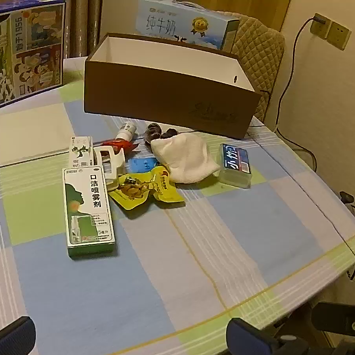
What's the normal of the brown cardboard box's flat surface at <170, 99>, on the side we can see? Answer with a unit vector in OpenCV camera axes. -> [0.00, 0.68, -0.74]
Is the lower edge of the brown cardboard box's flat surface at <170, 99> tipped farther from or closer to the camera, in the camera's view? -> Farther
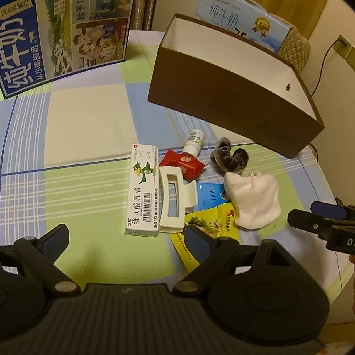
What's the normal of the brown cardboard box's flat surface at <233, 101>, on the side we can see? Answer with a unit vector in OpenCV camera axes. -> [-0.18, 0.85, -0.50]
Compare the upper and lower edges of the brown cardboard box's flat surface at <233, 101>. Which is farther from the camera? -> Lower
